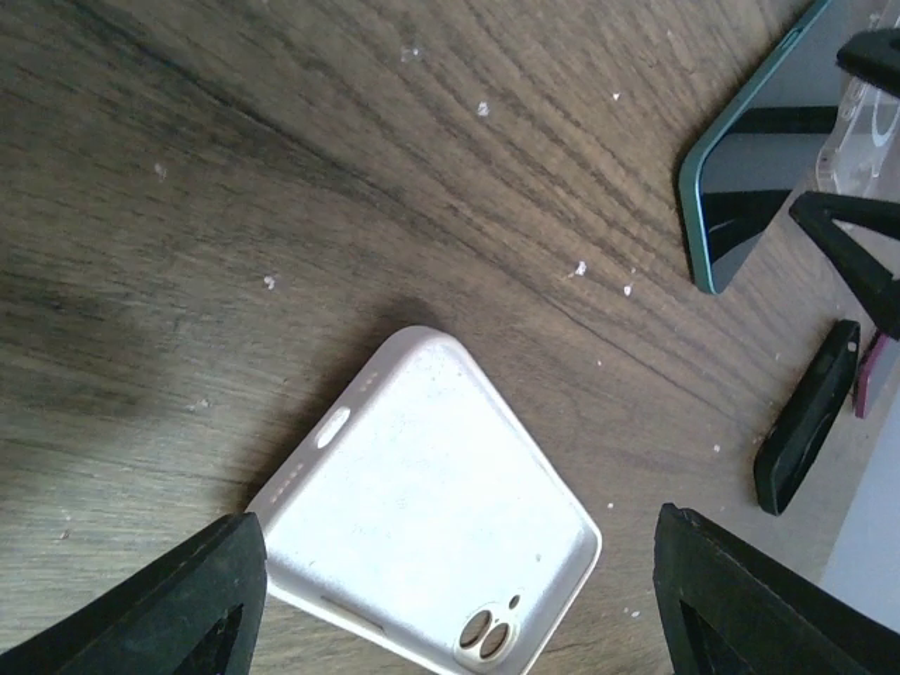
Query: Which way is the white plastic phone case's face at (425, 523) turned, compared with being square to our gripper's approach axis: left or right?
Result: Right.
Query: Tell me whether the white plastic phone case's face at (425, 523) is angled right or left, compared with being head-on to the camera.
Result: Right.
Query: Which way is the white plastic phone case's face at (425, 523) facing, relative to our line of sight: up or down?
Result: Down.
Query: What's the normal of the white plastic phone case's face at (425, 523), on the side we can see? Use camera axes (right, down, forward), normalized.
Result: [0.63, 0.27, -0.73]
